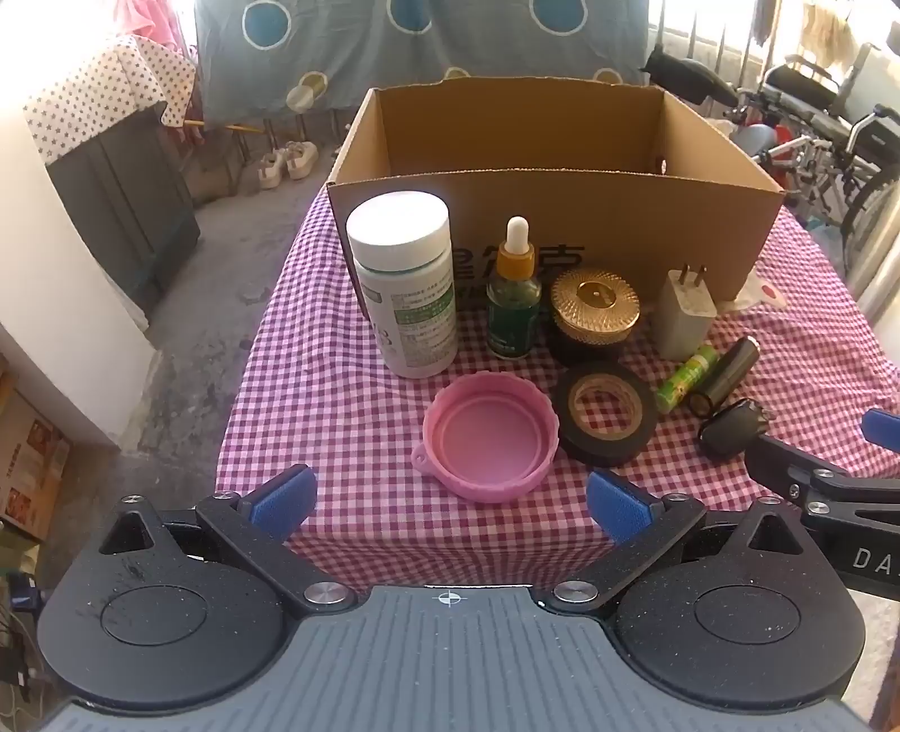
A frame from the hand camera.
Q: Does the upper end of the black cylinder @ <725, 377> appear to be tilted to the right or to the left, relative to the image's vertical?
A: Right
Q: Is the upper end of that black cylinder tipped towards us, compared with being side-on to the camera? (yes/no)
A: No
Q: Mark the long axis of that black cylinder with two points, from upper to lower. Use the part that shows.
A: <755, 339> and <693, 414>
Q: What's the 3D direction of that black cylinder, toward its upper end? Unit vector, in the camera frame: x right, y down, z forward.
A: (0.81, -0.53, 0.26)
